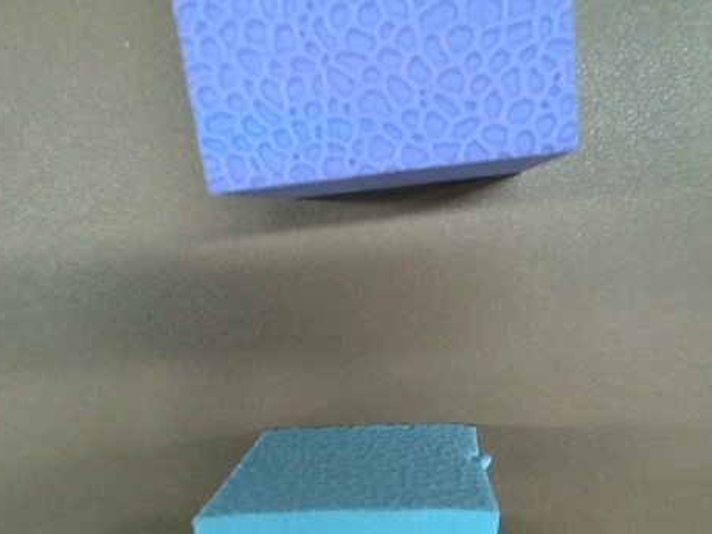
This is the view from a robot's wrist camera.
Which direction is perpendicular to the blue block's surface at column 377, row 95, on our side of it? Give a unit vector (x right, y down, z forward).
(-0.12, 0.05, -0.99)

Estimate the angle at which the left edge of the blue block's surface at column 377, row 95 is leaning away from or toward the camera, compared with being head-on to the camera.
Away by 5 deg.

